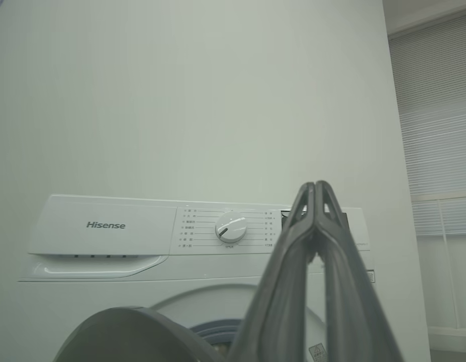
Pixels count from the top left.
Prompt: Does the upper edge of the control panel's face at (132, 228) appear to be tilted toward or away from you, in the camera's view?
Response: away from me

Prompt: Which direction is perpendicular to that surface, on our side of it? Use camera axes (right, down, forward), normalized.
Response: [0.11, -0.36, -0.93]

